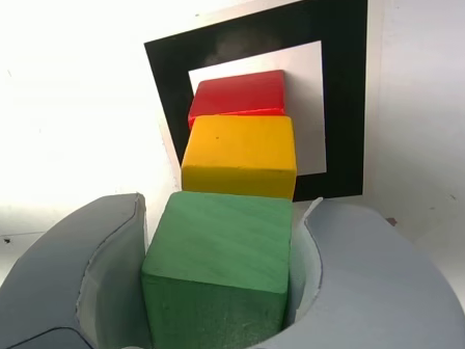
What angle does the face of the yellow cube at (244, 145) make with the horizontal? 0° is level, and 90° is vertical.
86 degrees

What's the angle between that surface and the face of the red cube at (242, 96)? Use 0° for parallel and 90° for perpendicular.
5 degrees

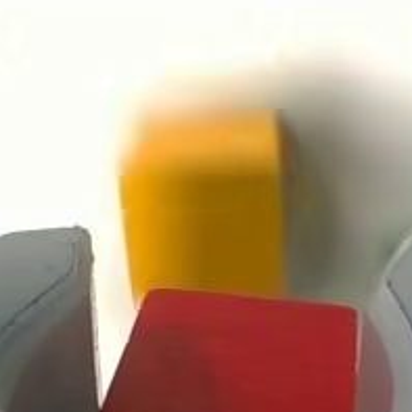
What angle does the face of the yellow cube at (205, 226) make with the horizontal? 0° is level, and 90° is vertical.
1 degree

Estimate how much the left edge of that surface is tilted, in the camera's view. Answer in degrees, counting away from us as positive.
6

